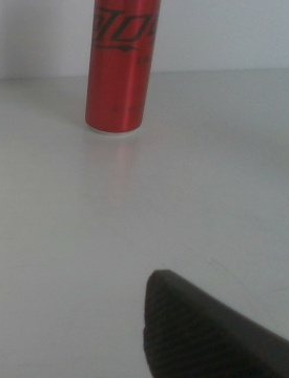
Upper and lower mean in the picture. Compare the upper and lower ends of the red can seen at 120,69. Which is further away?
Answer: the lower end
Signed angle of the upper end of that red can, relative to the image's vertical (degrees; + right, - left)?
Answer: 4
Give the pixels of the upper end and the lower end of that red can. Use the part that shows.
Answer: 125,0 and 115,133
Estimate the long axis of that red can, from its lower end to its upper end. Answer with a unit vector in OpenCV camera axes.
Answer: (0.09, -0.75, -0.66)
